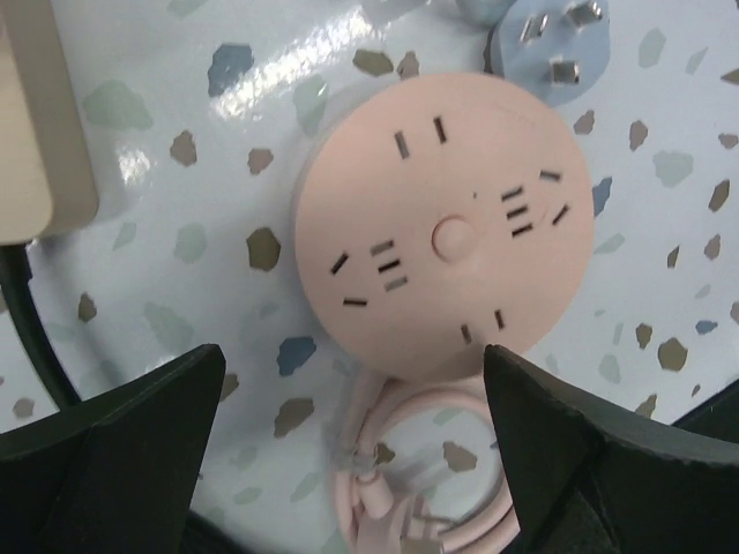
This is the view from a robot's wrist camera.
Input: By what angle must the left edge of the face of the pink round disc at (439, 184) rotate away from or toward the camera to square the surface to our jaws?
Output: Turn it 9 degrees away from the camera
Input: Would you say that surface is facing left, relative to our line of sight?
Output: Nope
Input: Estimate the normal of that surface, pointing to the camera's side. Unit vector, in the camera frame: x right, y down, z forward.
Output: (0.16, 0.26, -0.95)
